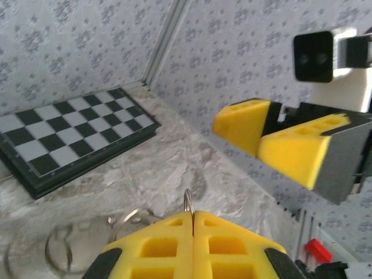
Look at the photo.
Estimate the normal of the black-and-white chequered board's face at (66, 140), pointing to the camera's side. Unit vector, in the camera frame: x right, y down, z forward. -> (0.44, -0.66, -0.61)
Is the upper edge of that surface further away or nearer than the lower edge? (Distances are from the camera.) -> Further away
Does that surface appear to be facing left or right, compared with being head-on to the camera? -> Right
